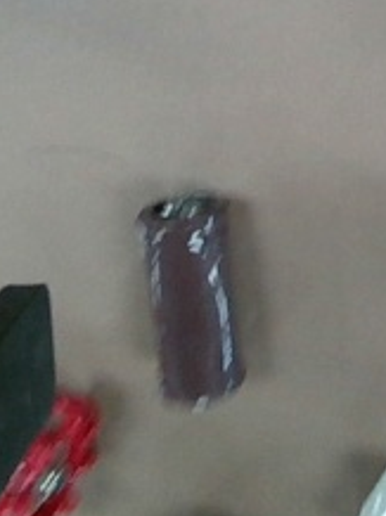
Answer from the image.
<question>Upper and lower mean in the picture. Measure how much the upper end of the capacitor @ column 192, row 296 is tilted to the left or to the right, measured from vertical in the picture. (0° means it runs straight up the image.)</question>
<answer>6 degrees left.</answer>
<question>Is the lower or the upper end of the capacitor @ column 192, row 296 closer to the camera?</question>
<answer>Upper.</answer>
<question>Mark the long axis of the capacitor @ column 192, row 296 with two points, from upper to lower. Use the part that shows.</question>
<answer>column 180, row 193 and column 204, row 405</answer>
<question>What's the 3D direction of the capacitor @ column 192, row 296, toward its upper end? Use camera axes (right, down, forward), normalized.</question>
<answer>x=-0.13, y=-0.94, z=-0.30</answer>
